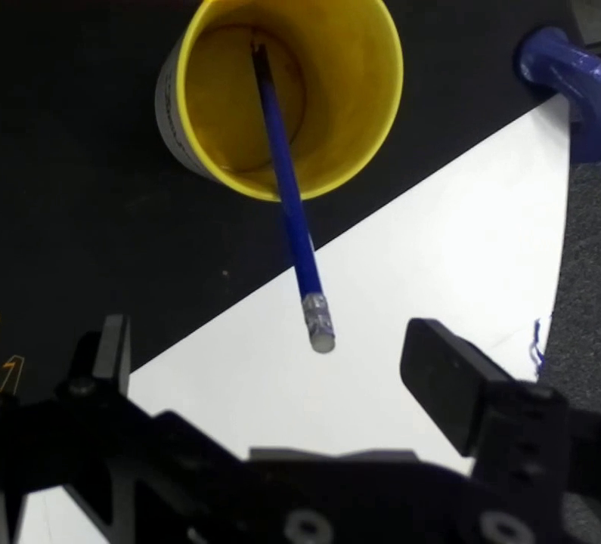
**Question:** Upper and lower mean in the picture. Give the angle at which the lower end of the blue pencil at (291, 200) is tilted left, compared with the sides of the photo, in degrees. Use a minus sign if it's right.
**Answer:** -13

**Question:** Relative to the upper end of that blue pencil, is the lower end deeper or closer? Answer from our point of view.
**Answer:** Closer.

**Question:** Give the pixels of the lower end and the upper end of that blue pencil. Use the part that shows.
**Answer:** (325, 353) and (255, 41)

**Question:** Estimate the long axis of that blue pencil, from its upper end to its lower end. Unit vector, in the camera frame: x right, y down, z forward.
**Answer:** [0.17, 0.80, -0.58]

